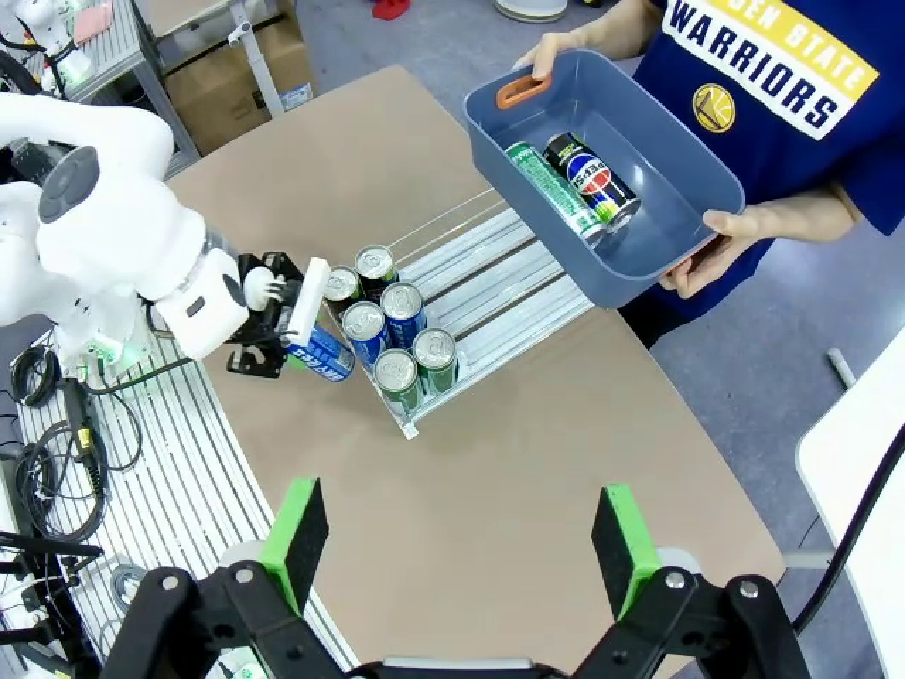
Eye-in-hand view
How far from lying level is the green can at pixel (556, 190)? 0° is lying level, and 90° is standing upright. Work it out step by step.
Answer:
Ends: upper (512, 143); lower (599, 237)
Axis, lower to upper (right, down, forward): [-0.56, -0.78, 0.28]
Up: [-0.01, -0.36, -0.93]
Result: 1 deg
